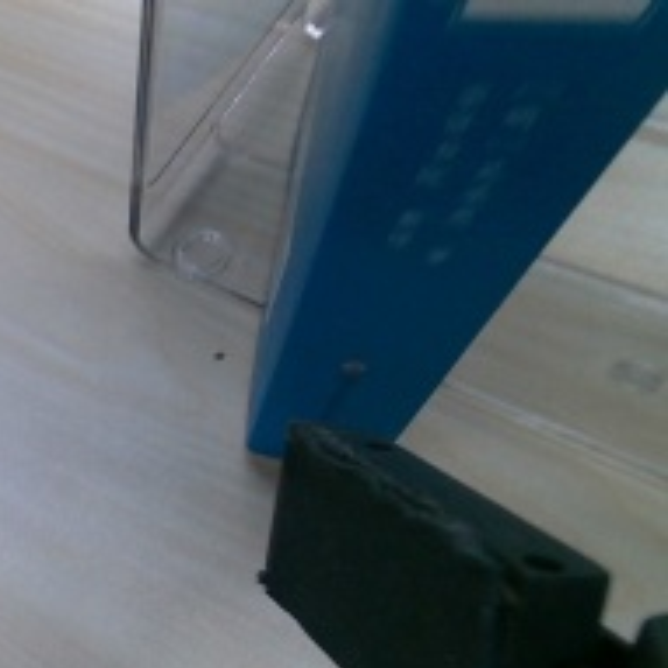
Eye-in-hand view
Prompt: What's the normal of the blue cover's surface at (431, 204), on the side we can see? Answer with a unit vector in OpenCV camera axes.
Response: (-0.11, 0.83, -0.54)

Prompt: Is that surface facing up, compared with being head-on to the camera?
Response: No.

